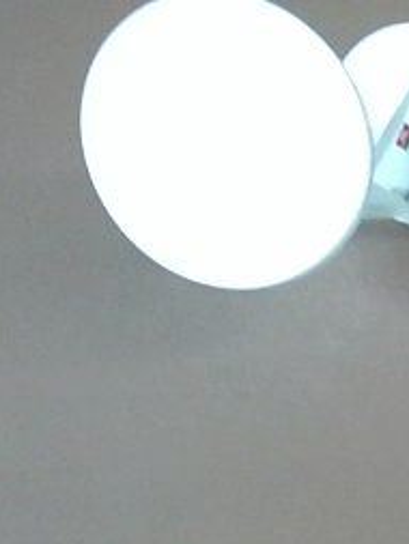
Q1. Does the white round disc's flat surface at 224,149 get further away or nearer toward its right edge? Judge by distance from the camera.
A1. nearer

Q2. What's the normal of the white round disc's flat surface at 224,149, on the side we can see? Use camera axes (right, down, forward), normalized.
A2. [-0.35, 0.02, -0.94]

